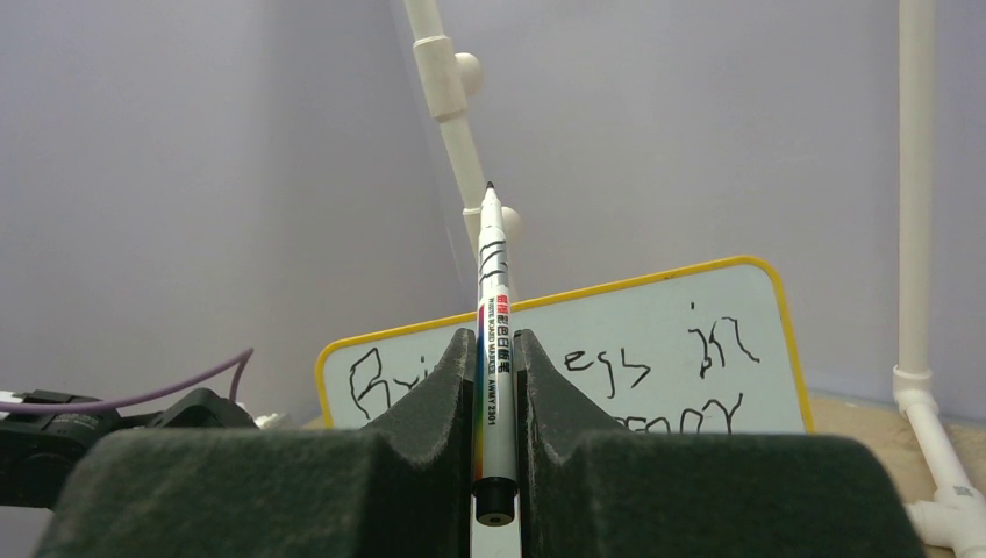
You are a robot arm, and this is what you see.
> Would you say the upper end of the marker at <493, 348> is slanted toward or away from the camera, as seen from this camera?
Away.
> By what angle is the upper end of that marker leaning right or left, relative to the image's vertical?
Left by 1 deg.
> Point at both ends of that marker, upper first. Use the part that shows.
<491, 183> and <496, 526>
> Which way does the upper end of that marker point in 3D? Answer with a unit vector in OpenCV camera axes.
(-0.01, -0.61, 0.80)
